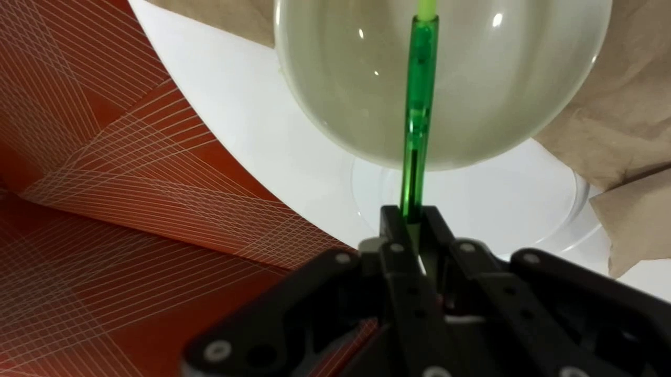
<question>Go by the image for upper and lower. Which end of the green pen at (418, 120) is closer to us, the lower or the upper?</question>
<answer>The upper end.</answer>
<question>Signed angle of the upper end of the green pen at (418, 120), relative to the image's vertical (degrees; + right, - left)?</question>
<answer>5</answer>
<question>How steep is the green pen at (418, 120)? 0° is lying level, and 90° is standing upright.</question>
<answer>16°.</answer>
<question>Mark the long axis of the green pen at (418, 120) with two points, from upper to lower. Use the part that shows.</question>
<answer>(429, 0) and (408, 227)</answer>
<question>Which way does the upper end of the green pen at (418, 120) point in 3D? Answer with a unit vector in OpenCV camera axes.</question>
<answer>[-0.01, -0.90, -0.43]</answer>
